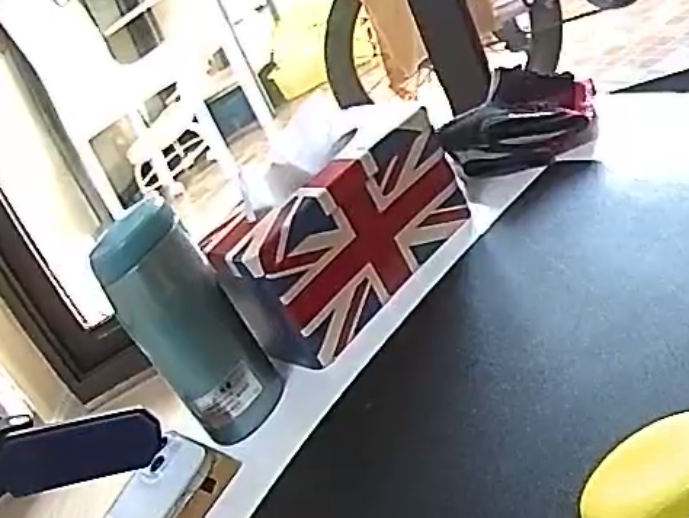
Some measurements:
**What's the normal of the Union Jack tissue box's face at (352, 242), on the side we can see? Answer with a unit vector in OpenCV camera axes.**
x=0.54, y=0.09, z=-0.84

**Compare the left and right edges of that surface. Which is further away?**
the right edge

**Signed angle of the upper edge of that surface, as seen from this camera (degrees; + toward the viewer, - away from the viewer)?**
5

